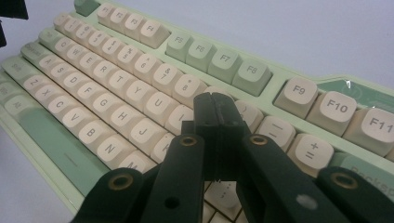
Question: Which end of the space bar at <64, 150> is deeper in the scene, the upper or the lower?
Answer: Upper

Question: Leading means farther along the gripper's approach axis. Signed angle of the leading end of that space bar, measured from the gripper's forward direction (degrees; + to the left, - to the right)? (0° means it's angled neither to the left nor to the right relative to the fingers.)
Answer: 56

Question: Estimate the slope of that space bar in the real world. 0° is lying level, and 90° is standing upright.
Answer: 0°

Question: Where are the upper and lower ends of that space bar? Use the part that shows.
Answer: <27, 112> and <97, 183>

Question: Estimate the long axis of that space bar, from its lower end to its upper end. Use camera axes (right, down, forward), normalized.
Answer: (-0.79, -0.45, 0.41)

